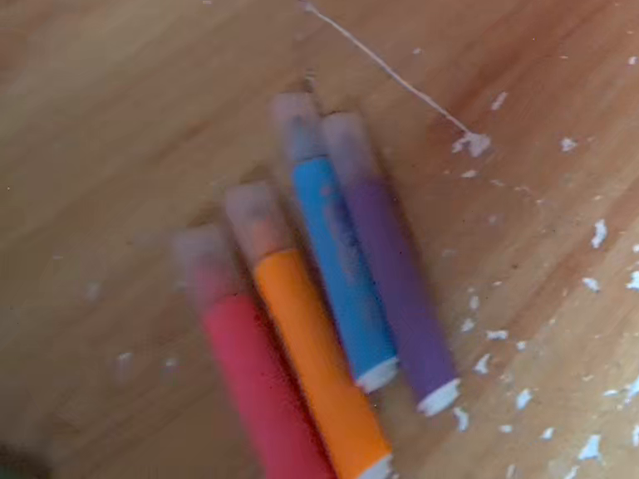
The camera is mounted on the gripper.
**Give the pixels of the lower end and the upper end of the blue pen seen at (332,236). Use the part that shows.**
(380,387) and (287,92)

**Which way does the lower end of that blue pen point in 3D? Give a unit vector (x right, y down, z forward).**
[0.33, 0.87, -0.36]

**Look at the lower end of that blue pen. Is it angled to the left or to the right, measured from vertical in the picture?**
Right

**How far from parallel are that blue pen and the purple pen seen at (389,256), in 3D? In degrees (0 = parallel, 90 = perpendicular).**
1°

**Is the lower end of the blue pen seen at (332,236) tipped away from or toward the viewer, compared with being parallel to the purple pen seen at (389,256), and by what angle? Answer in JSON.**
{"direction": "none", "degrees": 0}

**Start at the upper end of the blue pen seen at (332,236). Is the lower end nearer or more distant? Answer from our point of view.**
Nearer

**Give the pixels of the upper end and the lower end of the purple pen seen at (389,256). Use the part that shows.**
(336,112) and (445,409)

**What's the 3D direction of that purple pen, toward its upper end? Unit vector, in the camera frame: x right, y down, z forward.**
[-0.35, -0.87, 0.35]

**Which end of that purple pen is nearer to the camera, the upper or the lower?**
Lower

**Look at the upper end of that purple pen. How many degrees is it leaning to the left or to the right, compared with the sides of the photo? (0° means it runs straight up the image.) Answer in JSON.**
{"direction": "left", "degrees": 20}

